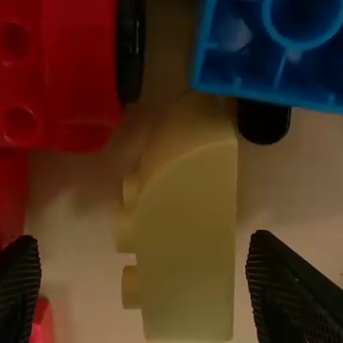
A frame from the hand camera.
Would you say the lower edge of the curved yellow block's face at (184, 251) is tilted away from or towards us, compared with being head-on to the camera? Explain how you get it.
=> Normal (right, down, forward): (0.04, 0.53, -0.85)
Result: away
